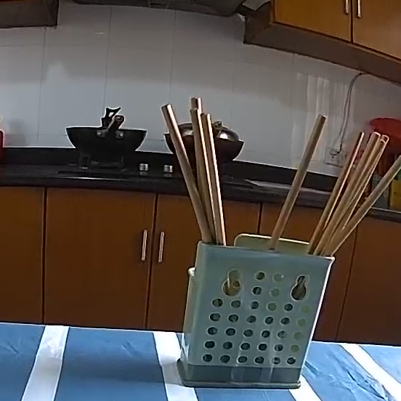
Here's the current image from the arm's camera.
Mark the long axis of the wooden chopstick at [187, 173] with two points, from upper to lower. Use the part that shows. [164, 104] and [208, 242]
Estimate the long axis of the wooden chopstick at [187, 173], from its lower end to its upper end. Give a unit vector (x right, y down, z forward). x=-0.27, y=-0.92, z=-0.29
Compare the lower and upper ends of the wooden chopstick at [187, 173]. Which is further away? lower
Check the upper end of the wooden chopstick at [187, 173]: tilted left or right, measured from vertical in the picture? left
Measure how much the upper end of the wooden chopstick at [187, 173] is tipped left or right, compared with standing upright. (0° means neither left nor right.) left by 23°
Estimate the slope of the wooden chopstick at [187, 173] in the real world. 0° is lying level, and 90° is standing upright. 65°
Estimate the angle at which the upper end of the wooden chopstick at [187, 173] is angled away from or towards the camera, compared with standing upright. towards by 13°
